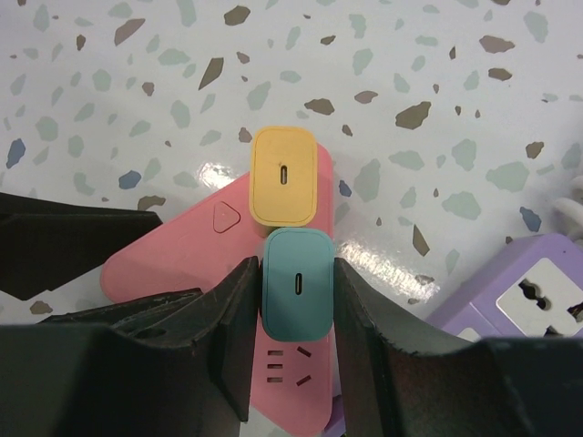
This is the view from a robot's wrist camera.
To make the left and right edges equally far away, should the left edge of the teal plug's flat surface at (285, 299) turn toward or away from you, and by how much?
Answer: Turn it 2 degrees away from me
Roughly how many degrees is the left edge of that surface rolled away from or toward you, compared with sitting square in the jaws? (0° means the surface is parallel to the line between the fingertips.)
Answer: 4 degrees toward me
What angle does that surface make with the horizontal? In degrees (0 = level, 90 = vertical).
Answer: 11 degrees
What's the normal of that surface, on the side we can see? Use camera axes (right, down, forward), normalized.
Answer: x=0.05, y=-0.09, z=-1.00
